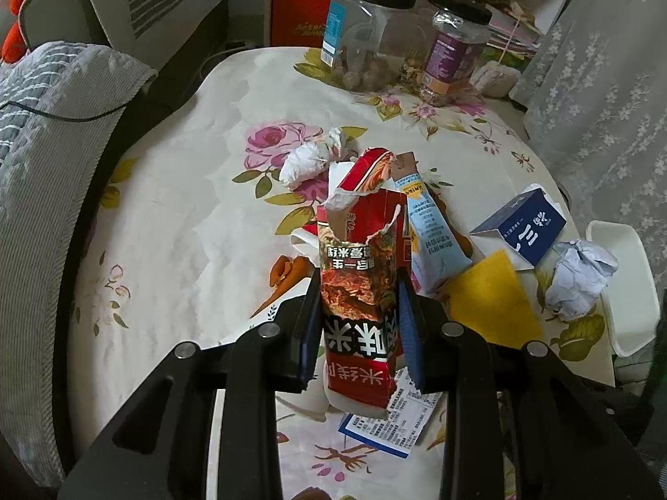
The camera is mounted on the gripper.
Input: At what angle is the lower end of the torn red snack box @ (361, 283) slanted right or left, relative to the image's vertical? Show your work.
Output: Ends: lower (355, 416); upper (367, 148)
Result: left by 3°
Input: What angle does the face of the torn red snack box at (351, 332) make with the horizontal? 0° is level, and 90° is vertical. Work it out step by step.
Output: Normal (right, down, forward): x=-0.30, y=0.12, z=-0.95
Up: x=0.09, y=-0.40, z=-0.91
Result: 38°
